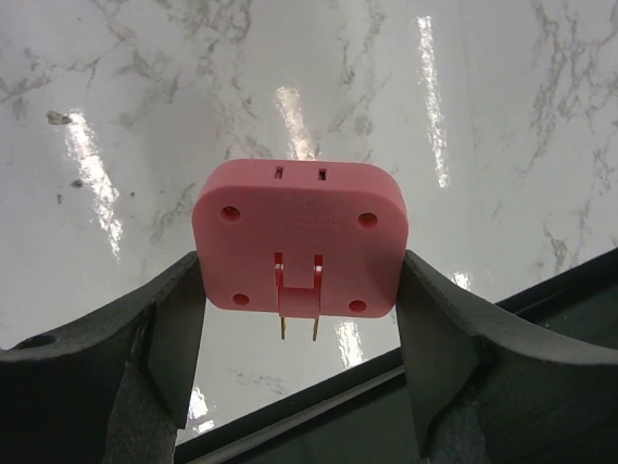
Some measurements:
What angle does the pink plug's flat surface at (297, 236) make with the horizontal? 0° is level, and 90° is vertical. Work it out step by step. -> Normal (right, down, forward): [-0.07, 0.59, -0.81]
Up: [0.32, 0.32, -0.89]
Result: 28 deg
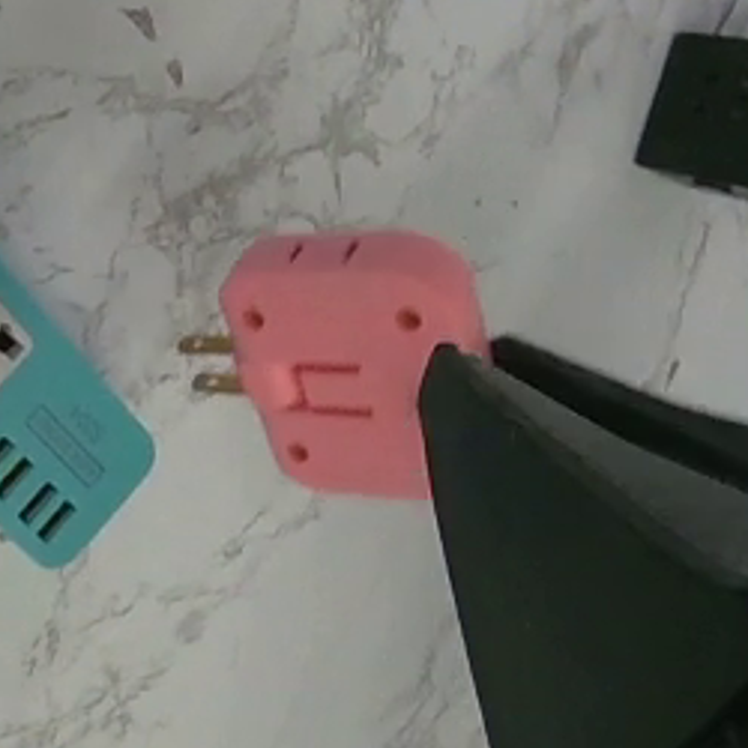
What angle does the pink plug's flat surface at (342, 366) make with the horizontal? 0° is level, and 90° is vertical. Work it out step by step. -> Normal (right, down, forward): [-0.32, 0.58, -0.75]
Up: [0.71, 0.32, -0.63]
Result: 65 deg
